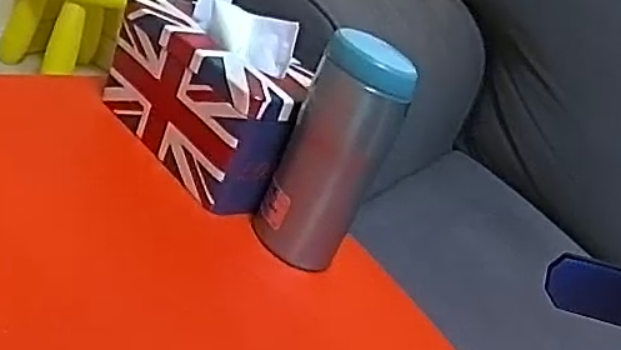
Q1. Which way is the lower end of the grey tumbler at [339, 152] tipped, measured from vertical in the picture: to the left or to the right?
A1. Left.

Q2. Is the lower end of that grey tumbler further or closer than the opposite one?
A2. Further.

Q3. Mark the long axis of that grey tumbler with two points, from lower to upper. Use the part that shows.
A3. [286, 261] and [385, 42]

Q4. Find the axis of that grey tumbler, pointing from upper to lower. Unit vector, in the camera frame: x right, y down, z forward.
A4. [-0.42, 0.82, 0.39]

